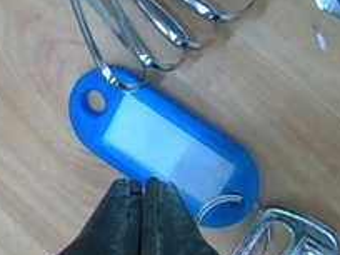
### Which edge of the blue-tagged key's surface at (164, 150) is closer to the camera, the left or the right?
Right

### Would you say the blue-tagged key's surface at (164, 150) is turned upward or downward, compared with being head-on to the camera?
Down

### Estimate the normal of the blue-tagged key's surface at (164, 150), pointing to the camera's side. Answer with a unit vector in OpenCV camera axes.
x=-0.33, y=0.20, z=-0.92

